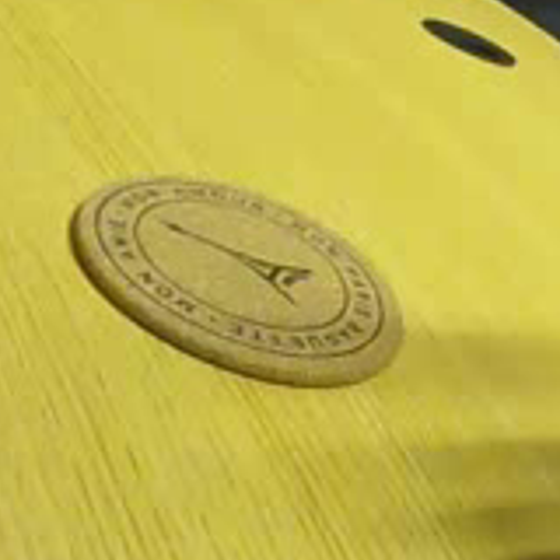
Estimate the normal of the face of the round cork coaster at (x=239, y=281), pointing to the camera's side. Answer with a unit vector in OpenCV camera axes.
x=0.38, y=-0.77, z=-0.51
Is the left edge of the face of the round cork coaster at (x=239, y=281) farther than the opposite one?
No
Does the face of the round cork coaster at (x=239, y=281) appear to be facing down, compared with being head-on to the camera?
No
